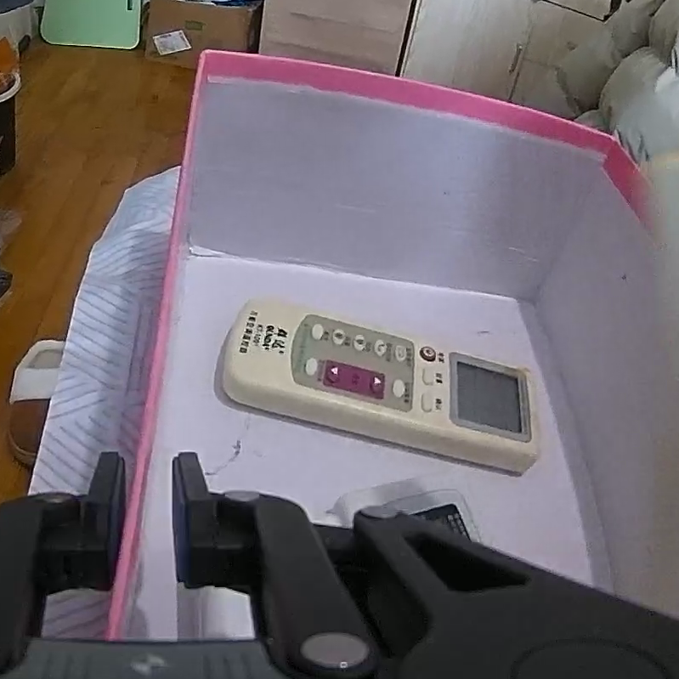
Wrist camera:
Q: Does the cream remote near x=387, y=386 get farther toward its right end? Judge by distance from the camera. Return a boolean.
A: true
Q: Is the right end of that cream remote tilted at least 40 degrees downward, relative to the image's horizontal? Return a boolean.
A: false
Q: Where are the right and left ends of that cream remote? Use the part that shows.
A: x=545, y=430 and x=226, y=342
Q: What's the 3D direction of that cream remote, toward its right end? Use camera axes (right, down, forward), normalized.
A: (0.96, 0.26, 0.14)
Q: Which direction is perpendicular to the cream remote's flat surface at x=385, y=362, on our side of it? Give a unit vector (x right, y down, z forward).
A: (0.28, -0.63, -0.72)
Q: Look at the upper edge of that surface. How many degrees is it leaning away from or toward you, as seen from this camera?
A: away by 40 degrees
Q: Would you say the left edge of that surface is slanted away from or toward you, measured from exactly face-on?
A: toward
